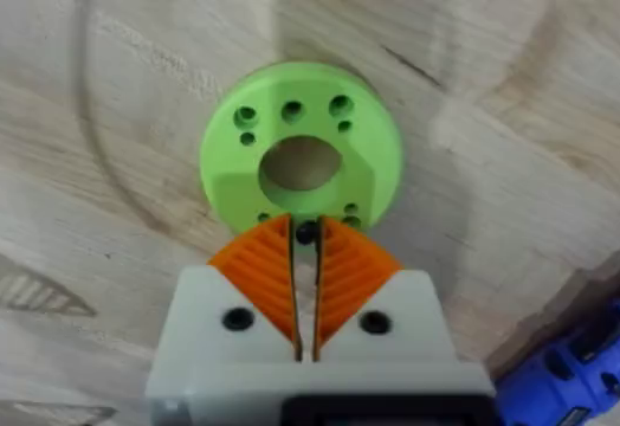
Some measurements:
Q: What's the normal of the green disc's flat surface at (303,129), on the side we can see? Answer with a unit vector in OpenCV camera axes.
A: [0.03, 0.54, -0.84]
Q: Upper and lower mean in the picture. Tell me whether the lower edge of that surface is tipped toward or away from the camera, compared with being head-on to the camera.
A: Away
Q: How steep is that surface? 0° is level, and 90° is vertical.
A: 0 deg
